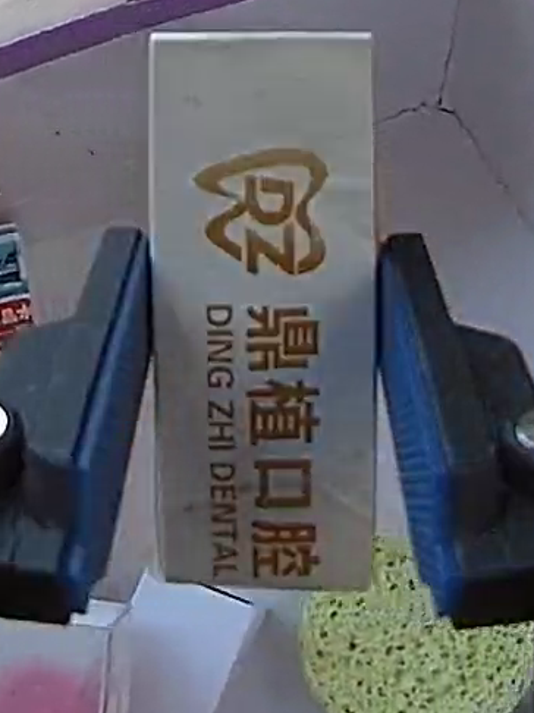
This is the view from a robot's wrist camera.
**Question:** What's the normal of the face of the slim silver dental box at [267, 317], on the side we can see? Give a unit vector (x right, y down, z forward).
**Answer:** (-0.01, 0.06, -1.00)

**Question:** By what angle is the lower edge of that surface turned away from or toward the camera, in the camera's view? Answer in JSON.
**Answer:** {"direction": "away", "degrees": 1}

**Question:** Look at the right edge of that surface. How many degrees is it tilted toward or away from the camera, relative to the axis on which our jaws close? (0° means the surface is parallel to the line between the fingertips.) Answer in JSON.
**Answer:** {"direction": "none", "degrees": 0}

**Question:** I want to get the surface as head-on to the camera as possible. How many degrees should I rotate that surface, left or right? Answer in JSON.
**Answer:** {"turn": "none", "degrees": 0}

